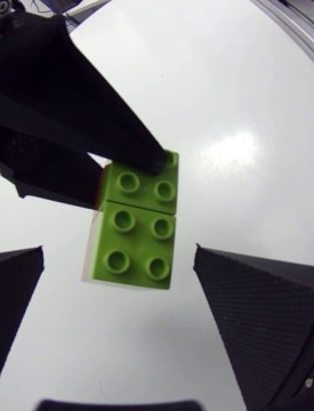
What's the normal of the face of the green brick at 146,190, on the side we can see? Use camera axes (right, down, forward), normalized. x=0.30, y=-0.25, z=-0.92
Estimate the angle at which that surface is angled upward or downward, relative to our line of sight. 19° up
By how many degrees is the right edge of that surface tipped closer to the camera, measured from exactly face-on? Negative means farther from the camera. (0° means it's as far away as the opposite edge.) -16
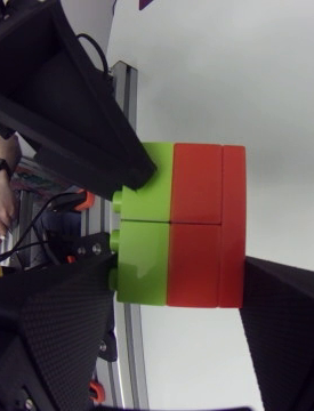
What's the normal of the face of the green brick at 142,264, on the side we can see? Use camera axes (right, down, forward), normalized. x=-0.13, y=-0.14, z=-0.98
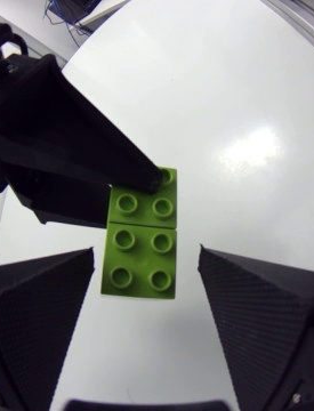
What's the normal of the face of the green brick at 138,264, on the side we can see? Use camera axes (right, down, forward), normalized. x=0.10, y=-0.33, z=-0.94
